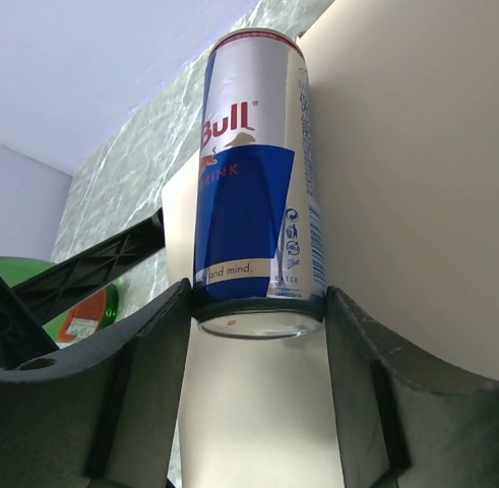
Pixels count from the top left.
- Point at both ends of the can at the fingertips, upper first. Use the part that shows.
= (258,28) and (260,338)
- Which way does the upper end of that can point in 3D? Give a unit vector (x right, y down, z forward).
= [0.01, -0.92, 0.39]
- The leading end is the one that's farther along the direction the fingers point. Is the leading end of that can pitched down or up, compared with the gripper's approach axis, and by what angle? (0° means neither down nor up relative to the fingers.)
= 17 deg up
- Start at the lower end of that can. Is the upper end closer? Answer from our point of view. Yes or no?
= no
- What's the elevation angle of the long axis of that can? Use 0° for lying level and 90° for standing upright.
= 2 deg
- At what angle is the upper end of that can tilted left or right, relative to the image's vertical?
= 0 deg
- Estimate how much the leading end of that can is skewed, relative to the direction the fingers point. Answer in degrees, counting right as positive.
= -2
